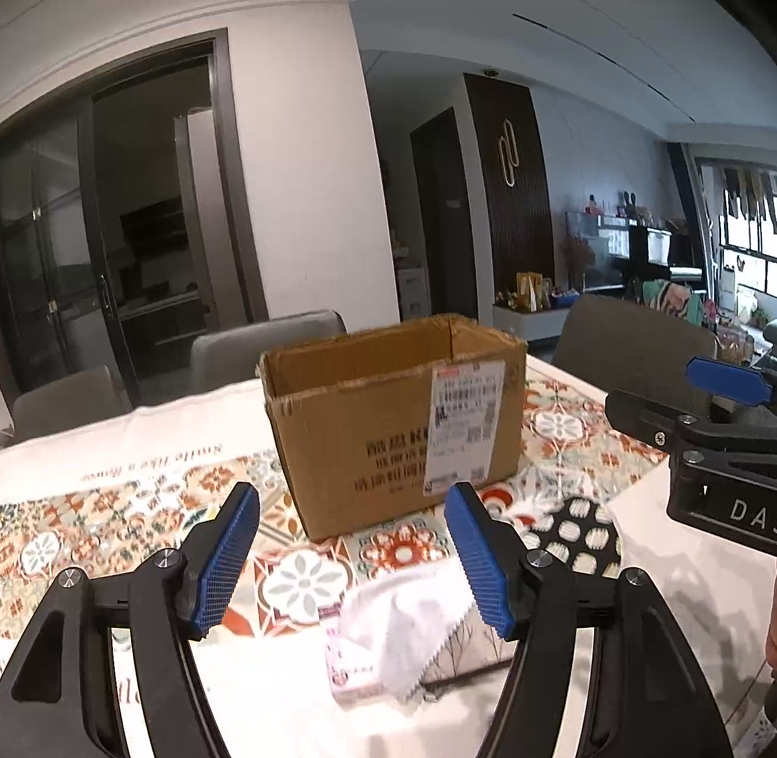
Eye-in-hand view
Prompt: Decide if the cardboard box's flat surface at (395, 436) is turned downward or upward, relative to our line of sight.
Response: downward

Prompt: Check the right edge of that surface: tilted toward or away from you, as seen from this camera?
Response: away from me

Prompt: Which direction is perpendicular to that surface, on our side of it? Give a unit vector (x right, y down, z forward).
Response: (0.35, 0.34, -0.88)

